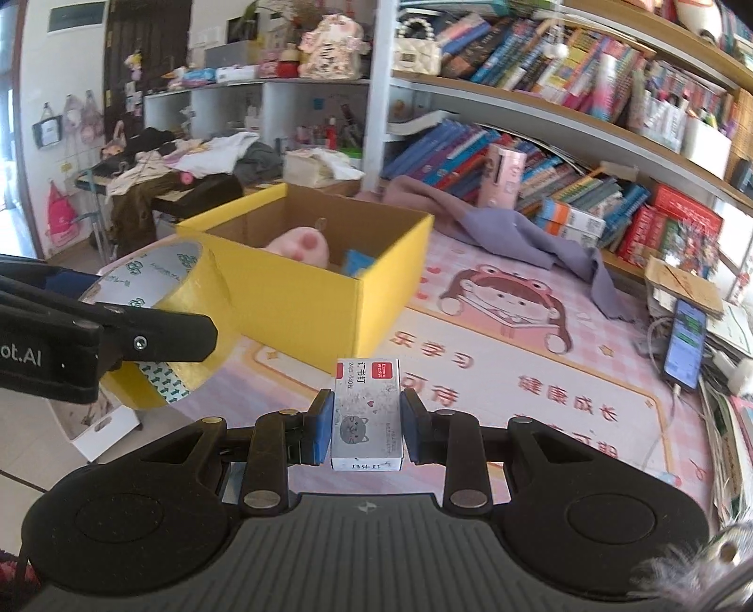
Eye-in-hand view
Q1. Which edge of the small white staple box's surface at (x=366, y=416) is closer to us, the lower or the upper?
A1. Lower.

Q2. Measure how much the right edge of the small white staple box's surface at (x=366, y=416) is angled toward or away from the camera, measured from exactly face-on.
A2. Toward by 3 deg.

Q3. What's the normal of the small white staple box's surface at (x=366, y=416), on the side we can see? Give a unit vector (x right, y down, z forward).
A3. x=-0.02, y=-0.68, z=-0.73

